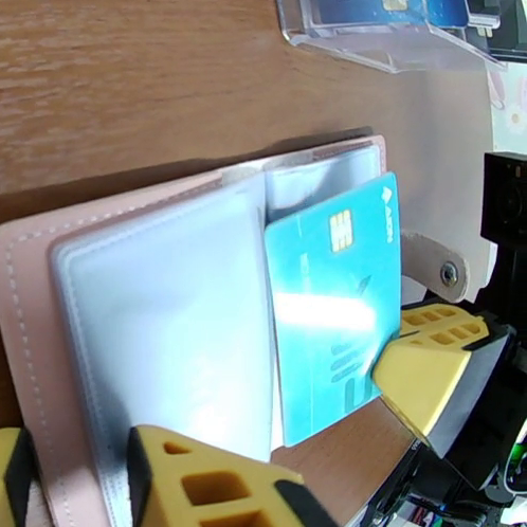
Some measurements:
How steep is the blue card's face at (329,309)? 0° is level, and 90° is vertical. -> 19°
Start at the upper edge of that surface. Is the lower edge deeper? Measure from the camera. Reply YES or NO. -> YES
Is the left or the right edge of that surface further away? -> right
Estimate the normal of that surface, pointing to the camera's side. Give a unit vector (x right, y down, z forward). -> x=0.50, y=0.29, z=-0.82
